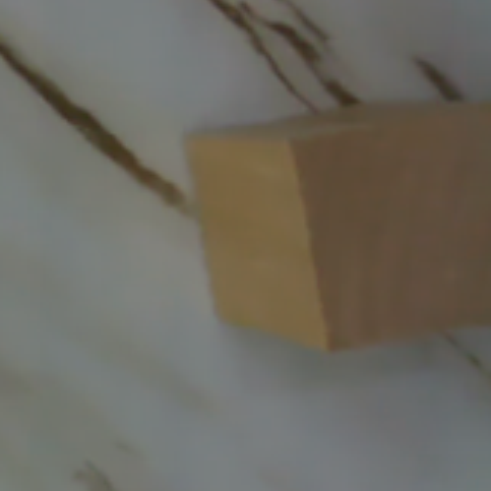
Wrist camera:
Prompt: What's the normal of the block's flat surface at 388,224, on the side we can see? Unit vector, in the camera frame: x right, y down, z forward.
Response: (0.47, 0.06, -0.88)

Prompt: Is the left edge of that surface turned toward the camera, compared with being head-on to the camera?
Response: Yes.

